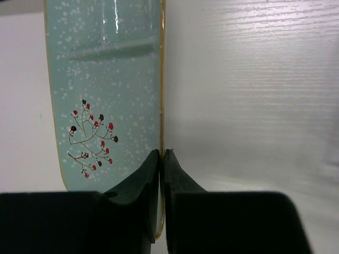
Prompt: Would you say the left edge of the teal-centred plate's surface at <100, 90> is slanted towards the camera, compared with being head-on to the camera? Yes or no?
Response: no

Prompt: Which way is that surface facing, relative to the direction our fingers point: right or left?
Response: left

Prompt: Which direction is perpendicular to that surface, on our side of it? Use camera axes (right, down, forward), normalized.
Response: [-0.27, 0.18, -0.95]

